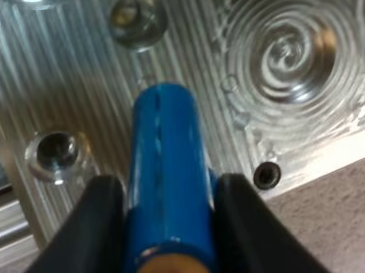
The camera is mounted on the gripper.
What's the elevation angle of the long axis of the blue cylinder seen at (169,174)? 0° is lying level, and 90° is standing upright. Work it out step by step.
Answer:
Ends: upper (164,84); lower (174,271)
Axis, lower to upper (right, down, forward): [-0.05, -0.47, 0.88]
Up: [0.32, 0.36, -0.88]
Result: 73 degrees
